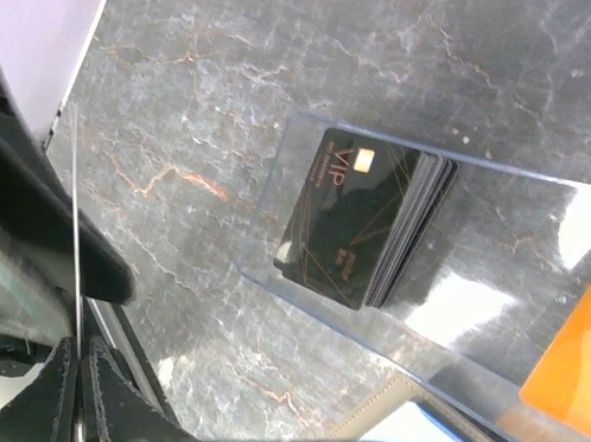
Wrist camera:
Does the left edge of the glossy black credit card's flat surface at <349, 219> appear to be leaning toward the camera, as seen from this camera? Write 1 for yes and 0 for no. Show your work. Normal (right, down, forward): (-0.60, -0.08, -0.80)
Result: 0
